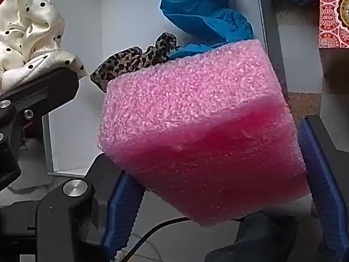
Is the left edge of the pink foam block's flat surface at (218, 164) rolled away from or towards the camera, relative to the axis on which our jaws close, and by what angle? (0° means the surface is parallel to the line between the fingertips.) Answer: 11° towards
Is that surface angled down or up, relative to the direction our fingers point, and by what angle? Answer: 22° down
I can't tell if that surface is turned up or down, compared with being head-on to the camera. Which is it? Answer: Down
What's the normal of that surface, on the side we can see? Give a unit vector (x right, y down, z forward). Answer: x=0.09, y=0.79, z=-0.61
